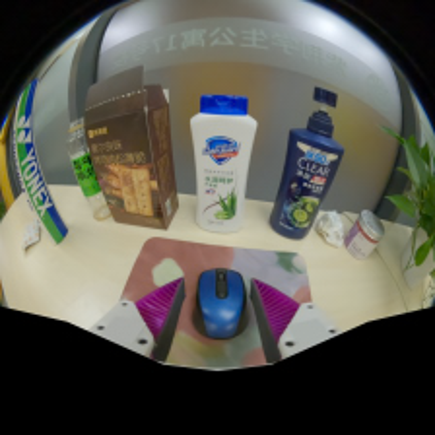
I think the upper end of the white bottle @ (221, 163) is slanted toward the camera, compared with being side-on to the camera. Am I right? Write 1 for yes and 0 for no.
1
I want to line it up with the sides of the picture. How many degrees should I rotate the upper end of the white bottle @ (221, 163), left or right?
turn it 1 deg left
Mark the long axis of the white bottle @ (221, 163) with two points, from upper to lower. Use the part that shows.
(223, 96) and (220, 231)
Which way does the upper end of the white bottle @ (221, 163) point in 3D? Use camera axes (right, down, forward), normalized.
x=0.01, y=-0.76, z=-0.65
